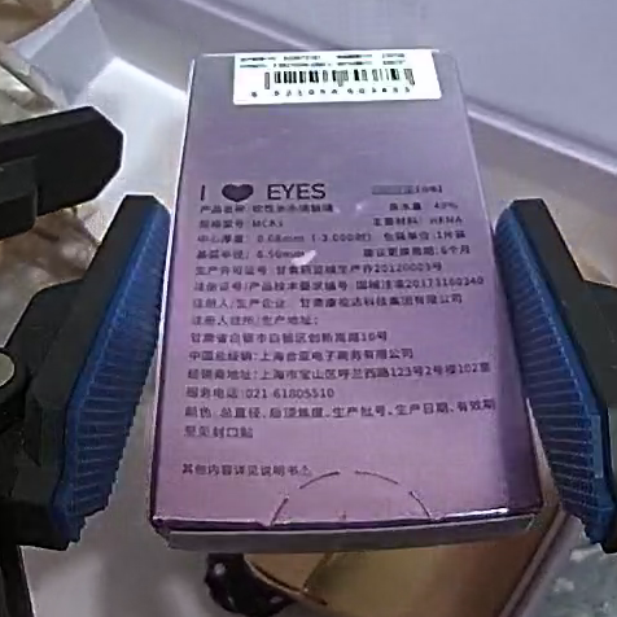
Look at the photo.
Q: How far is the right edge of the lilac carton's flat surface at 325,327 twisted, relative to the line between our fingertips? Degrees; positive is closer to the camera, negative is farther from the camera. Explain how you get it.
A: Normal (right, down, forward): x=-0.04, y=-0.46, z=-0.88
Line between the fingertips: x=1.00, y=0.01, z=-0.03
Result: 1
